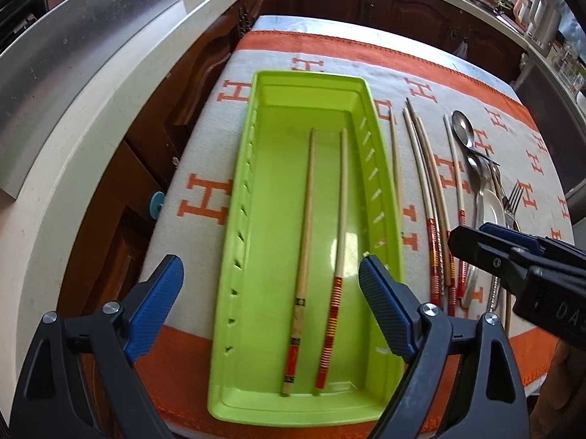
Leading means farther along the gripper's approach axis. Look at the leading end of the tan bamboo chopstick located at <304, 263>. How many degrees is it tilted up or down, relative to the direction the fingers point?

46° up

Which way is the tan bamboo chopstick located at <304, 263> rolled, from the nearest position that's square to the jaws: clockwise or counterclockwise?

clockwise

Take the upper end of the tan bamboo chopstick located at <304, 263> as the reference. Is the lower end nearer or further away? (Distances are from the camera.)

nearer

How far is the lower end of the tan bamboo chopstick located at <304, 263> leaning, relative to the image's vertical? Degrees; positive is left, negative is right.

6

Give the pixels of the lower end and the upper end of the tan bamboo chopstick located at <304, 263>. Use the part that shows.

<286, 394> and <312, 128>

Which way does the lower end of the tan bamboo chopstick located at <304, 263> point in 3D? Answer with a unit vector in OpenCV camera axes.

[-0.09, 0.92, -0.39]

